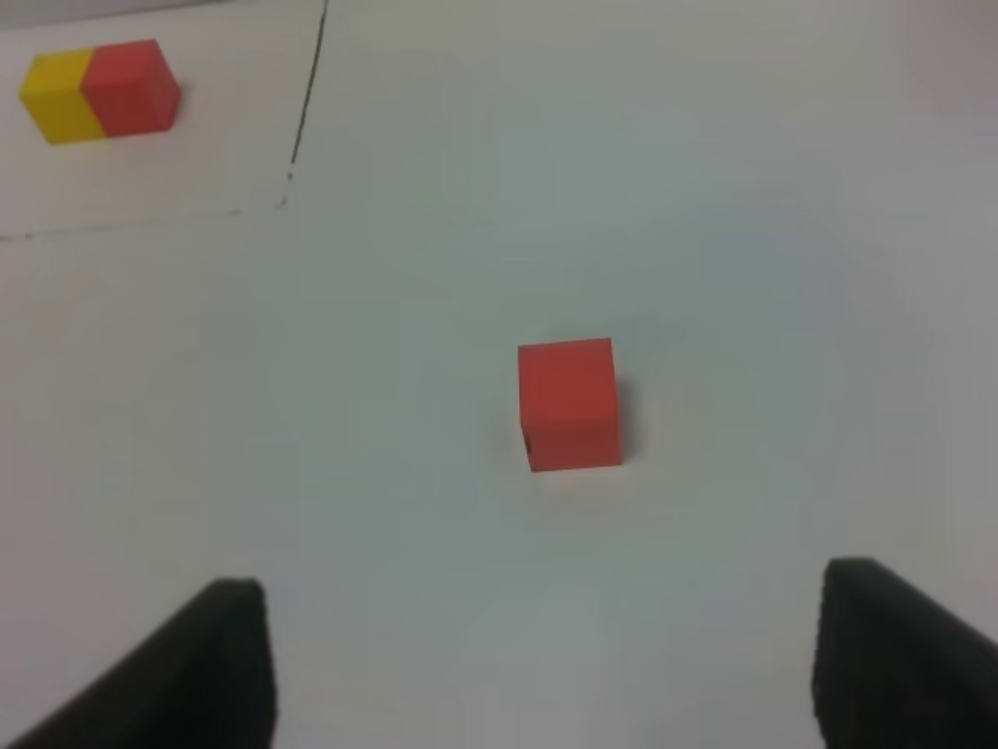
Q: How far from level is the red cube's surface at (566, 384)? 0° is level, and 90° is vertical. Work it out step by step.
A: Normal (right, down, forward): [-0.12, -0.52, -0.85]
Up: [-0.12, -0.61, -0.78]
Result: 7 deg
